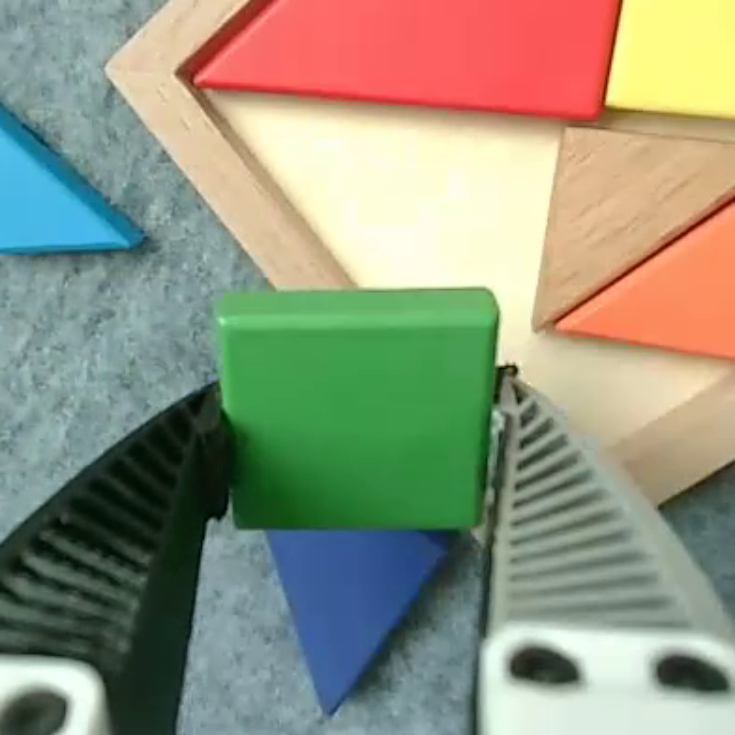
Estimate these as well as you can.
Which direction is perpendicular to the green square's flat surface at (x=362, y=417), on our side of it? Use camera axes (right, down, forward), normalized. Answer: x=-0.03, y=0.47, z=-0.88
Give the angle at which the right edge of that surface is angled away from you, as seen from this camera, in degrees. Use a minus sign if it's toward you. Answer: -2
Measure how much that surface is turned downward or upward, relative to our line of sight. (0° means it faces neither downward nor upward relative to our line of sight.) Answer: Down by 32°.
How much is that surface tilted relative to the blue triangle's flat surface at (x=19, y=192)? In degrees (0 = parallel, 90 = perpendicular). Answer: 12°.
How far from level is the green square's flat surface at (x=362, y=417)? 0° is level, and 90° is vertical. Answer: 13°.
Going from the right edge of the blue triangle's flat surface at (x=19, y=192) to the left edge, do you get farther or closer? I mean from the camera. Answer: Farther.
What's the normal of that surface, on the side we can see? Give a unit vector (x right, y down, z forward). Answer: x=-0.13, y=0.31, z=-0.94
